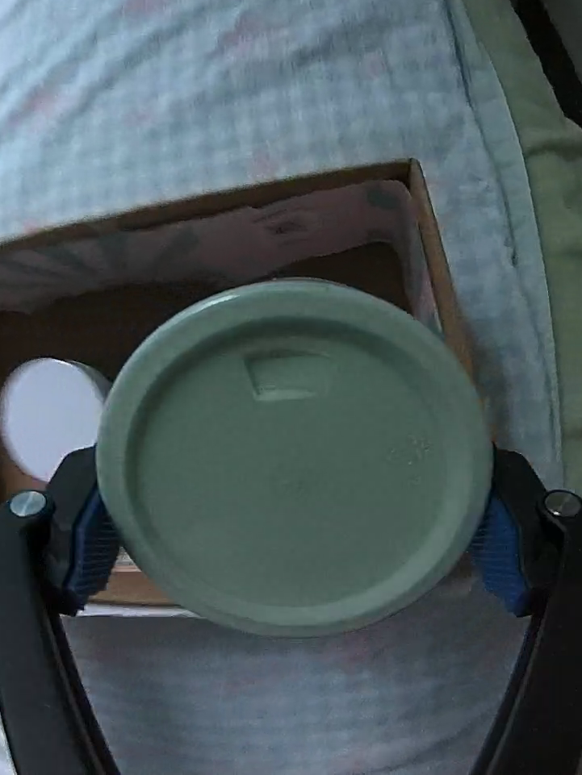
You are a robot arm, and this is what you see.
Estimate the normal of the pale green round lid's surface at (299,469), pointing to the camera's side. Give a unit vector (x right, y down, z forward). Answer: (-0.02, 0.18, -0.98)
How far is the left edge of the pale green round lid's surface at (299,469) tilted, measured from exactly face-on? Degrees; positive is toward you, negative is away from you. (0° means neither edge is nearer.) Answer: 0
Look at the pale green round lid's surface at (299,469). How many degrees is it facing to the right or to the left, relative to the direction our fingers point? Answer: left by 1 degree
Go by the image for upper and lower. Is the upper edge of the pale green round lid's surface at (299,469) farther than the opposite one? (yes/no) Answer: no
